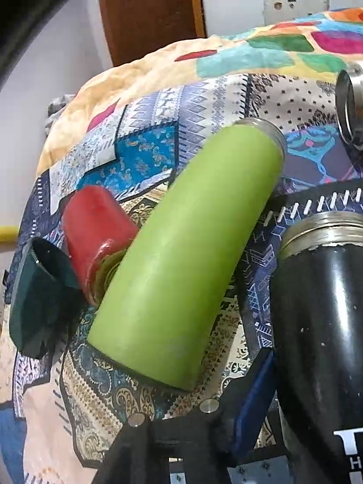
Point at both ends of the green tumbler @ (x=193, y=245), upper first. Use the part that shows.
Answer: (x=267, y=121) and (x=147, y=381)
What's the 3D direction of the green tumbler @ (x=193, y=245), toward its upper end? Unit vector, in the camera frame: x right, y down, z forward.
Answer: (0.42, -0.82, 0.38)
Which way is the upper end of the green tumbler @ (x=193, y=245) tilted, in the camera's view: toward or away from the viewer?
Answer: away from the viewer
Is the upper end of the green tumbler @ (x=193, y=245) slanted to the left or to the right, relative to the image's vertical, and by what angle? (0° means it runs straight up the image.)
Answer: to the right by 25 deg
